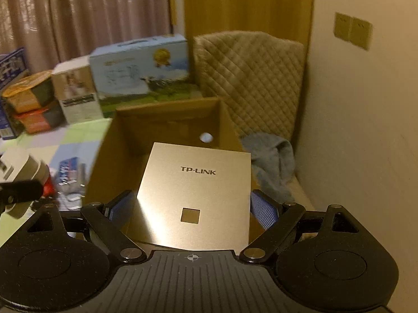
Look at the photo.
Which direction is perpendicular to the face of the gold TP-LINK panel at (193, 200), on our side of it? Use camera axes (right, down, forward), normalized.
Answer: [0.05, -0.55, -0.84]
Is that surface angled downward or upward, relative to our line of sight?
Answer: Up.
